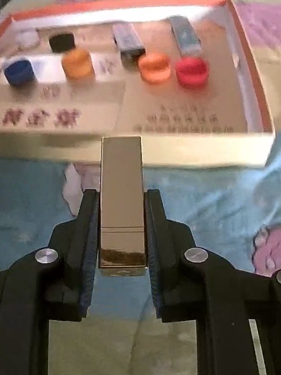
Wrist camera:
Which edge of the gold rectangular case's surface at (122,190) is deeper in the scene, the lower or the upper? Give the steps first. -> Normal (right, down, forward): x=0.02, y=-0.51, z=-0.86
Result: the upper edge
